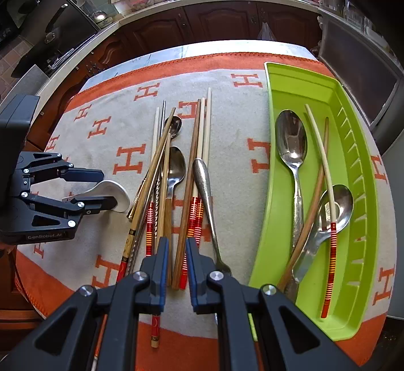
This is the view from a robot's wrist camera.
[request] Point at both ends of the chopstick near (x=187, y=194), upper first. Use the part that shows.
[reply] (x=198, y=99) and (x=174, y=289)
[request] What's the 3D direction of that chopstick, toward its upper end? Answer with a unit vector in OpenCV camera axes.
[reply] [0.09, -0.92, 0.39]
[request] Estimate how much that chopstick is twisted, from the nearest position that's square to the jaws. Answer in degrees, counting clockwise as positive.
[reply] 9
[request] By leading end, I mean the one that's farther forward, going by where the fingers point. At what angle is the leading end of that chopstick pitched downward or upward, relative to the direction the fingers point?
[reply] 57 degrees upward.
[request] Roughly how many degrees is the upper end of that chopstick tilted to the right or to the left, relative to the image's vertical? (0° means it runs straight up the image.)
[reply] 7 degrees to the right.
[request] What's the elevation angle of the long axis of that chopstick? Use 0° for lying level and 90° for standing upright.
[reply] 0 degrees.
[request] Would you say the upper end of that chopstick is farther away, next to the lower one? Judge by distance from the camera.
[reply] Yes.
